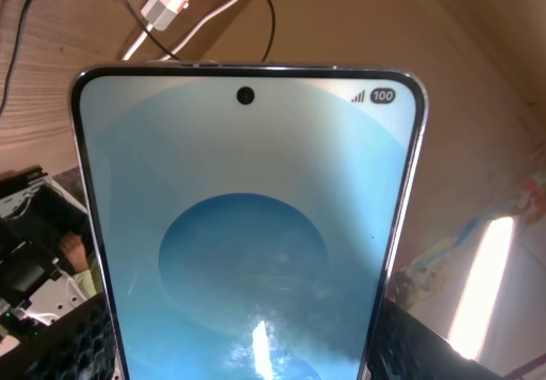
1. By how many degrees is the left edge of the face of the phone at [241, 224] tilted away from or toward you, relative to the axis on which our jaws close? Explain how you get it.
Normal (right, down, forward): (0.06, 0.36, -0.93)
Line between the fingertips: (1.00, 0.01, 0.09)
Result: 1° away from me.
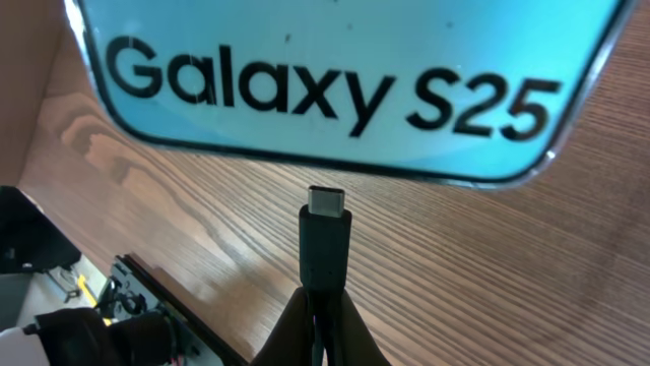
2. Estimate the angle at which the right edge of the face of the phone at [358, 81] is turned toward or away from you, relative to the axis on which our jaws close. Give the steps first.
Normal (right, down, forward): (-0.10, 0.46, -0.88)
Line between the fingertips: (1.00, 0.01, 0.00)
Result: 6° toward me.
